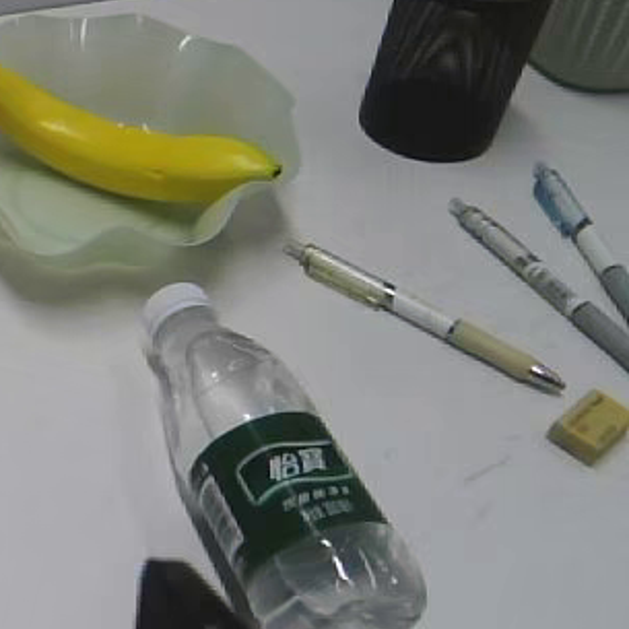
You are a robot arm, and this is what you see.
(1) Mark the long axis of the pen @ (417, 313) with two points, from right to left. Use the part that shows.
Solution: (563, 387) and (285, 246)
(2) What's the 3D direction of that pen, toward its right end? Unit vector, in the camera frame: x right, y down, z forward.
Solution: x=0.83, y=0.48, z=-0.27
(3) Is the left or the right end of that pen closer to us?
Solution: The right end
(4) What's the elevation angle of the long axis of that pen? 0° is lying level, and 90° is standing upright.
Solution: 0°
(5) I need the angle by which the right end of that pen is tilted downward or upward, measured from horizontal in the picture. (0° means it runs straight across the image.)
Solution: 27° downward
